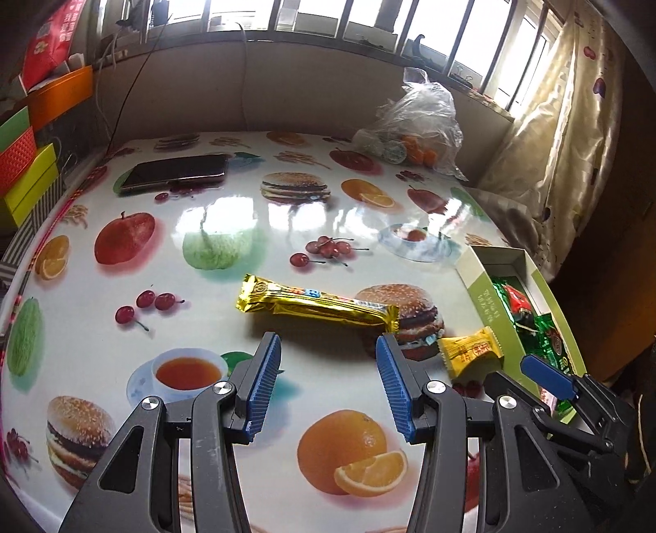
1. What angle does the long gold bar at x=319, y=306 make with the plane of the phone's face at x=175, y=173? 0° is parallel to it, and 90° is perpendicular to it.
1 degree
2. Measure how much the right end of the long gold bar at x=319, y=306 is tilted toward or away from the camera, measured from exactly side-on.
away by 3 degrees
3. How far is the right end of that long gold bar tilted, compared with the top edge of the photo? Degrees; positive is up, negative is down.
-11
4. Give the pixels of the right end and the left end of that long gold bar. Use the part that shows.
x=400, y=320 and x=238, y=289
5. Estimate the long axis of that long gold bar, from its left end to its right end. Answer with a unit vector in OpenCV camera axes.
x=0.98, y=0.20, z=0.06
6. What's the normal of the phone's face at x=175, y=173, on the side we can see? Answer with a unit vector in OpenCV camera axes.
x=0.19, y=-0.62, z=-0.76
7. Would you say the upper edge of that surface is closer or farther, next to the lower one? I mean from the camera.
farther
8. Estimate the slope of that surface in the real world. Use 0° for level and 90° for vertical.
2 degrees
